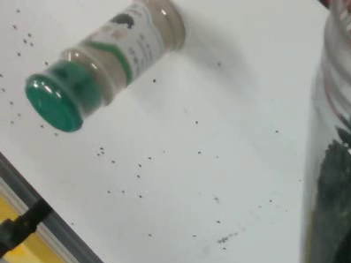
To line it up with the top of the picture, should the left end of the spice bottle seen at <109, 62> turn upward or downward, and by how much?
turn it up by 39 degrees

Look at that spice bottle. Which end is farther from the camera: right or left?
right

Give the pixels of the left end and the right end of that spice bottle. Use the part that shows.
<41, 115> and <175, 8>

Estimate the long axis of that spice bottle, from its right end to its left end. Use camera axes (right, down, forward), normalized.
(-0.59, 0.61, -0.53)

